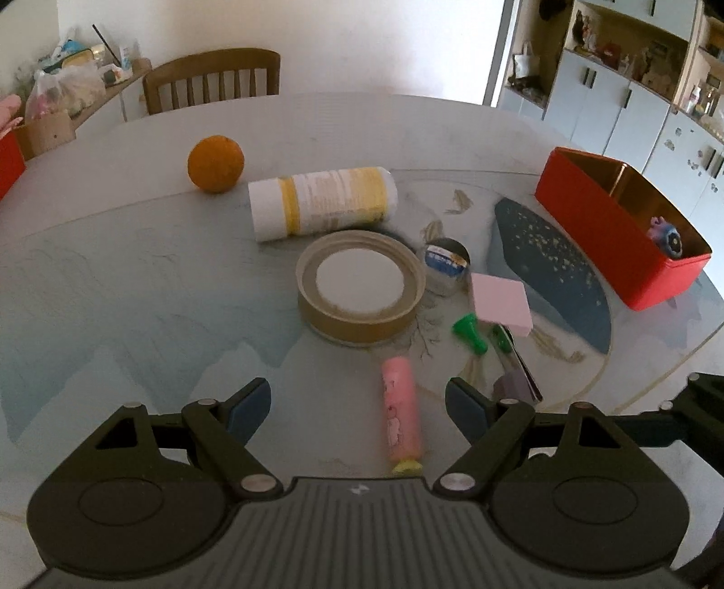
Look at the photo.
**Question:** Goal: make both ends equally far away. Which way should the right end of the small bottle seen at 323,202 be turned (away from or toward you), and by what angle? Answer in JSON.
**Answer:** {"turn": "toward", "degrees": 12}

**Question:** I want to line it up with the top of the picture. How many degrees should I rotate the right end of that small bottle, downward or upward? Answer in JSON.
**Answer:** {"turn": "down", "degrees": 12}

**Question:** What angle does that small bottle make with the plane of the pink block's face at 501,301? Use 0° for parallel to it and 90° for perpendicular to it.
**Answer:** 4°

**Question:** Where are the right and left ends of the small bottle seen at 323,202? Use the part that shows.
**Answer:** 396,188 and 251,218

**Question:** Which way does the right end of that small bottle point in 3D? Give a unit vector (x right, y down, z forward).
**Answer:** [0.94, -0.26, 0.24]

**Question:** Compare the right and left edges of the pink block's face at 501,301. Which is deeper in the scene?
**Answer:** Right

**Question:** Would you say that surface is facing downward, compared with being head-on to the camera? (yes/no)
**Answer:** No

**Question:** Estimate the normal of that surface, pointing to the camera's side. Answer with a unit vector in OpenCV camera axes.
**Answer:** [0.11, -0.62, -0.77]

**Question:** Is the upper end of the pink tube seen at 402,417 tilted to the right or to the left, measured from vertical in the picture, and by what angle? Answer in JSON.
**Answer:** {"direction": "left", "degrees": 6}

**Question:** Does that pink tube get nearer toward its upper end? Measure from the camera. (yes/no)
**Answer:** No

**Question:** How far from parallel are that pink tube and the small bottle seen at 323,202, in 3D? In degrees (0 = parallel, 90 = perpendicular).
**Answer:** 73°

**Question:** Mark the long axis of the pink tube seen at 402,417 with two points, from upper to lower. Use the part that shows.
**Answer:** 395,357 and 408,476

